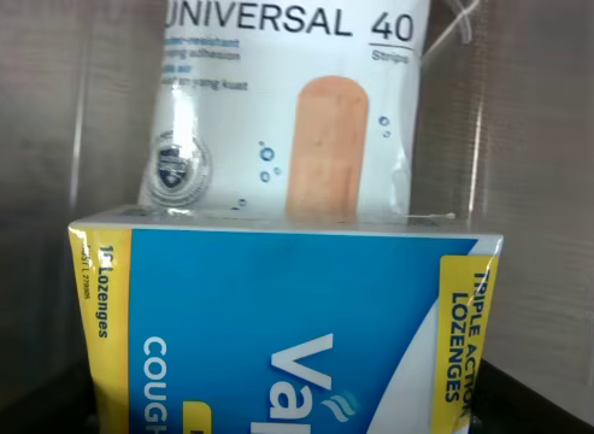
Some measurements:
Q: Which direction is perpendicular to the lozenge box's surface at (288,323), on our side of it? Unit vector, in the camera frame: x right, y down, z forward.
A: [0.04, 0.11, -0.99]
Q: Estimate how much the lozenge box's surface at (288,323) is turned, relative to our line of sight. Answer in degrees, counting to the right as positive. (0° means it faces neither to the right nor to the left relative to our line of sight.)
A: 1
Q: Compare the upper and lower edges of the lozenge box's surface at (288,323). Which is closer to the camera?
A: upper
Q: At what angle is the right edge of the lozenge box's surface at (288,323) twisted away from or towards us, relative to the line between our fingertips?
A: 2 deg away
